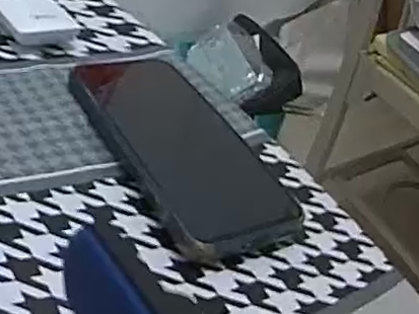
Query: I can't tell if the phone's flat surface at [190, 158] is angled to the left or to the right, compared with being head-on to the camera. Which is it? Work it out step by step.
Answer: Normal (right, down, forward): [0.27, -0.80, -0.54]
Result: To the right
